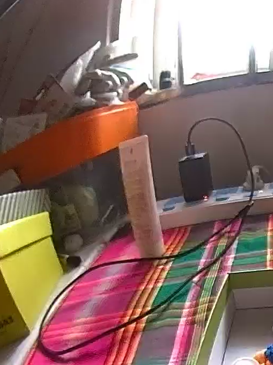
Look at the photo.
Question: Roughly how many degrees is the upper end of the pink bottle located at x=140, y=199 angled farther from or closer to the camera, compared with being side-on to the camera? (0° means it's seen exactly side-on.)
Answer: 7° closer.

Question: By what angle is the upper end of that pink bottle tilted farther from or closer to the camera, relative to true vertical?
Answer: 5° farther.

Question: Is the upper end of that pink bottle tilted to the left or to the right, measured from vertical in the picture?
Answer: Left.

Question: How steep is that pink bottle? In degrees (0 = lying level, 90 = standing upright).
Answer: 84°.

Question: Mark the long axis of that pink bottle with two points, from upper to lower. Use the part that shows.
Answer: x=133, y=138 and x=153, y=259

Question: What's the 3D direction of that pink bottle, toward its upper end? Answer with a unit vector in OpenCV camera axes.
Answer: (-0.23, -0.97, -0.07)

